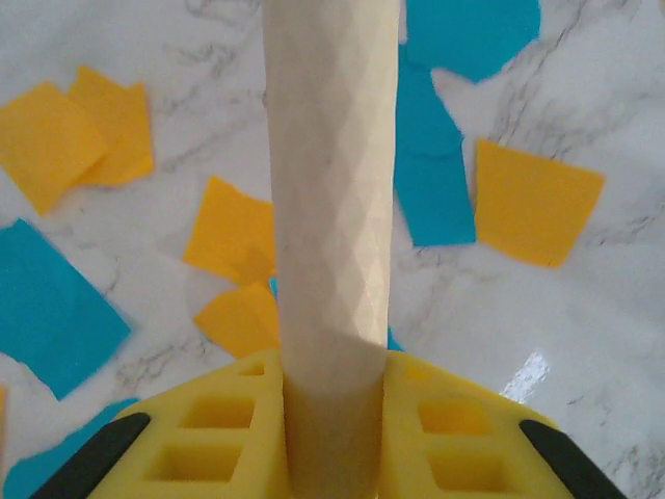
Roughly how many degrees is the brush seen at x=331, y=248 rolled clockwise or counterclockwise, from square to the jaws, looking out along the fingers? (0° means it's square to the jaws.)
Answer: 0 degrees
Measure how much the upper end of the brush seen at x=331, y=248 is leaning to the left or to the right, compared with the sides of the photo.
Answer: 0 degrees
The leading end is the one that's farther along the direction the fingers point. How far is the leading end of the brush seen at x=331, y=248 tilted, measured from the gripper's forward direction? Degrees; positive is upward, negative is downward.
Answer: 73
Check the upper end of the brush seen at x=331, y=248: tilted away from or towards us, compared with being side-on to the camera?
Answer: towards
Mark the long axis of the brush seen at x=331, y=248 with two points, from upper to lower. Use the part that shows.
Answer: x=331, y=0 and x=331, y=498
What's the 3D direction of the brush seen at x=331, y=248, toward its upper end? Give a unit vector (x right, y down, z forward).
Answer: (0.00, -0.98, -0.22)
